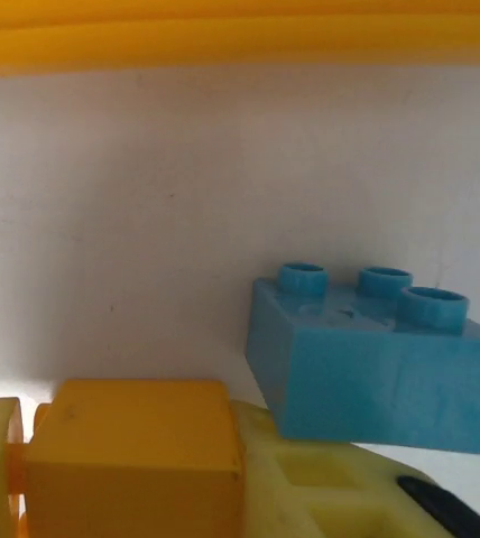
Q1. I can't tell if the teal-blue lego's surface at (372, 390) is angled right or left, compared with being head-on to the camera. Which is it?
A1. Right.

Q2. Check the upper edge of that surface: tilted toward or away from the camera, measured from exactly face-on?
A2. Toward.

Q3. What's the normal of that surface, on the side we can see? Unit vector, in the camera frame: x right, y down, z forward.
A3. (0.14, 0.21, -0.97)

